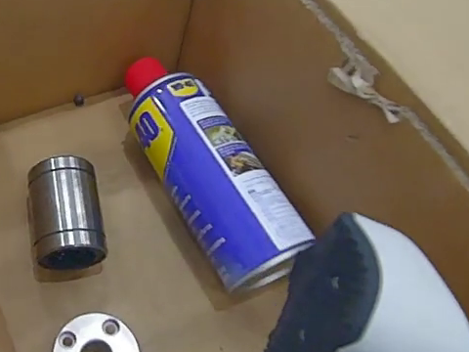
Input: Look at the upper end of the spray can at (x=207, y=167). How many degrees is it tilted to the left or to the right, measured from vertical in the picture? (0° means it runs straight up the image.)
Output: left by 32°
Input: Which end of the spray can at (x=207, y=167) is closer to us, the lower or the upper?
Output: lower
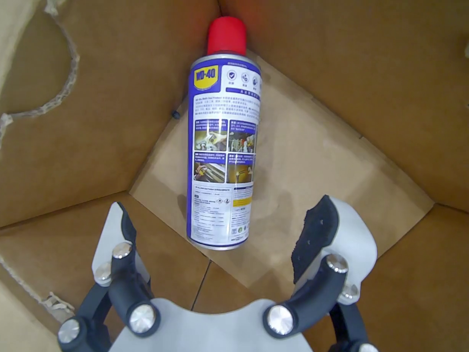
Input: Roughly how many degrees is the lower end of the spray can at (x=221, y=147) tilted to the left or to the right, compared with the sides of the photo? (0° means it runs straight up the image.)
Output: left by 3°
